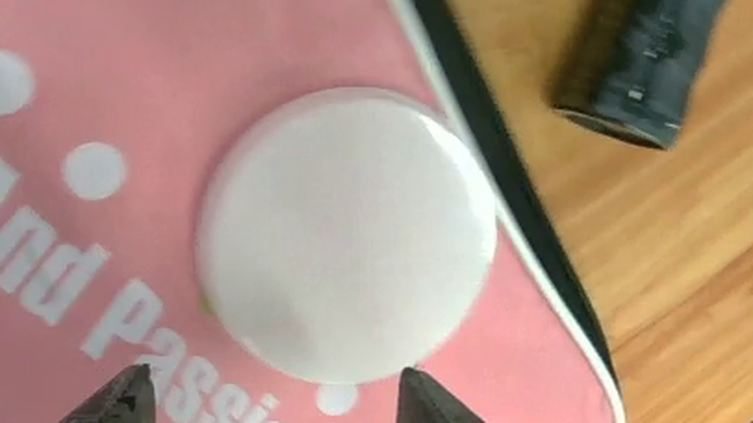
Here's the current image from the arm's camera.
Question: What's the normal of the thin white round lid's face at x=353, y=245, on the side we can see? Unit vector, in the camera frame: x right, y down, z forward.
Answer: (0.42, 0.25, -0.87)

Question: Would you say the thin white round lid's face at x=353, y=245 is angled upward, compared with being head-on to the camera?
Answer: no

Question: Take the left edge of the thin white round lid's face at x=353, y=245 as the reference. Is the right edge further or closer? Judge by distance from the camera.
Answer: further

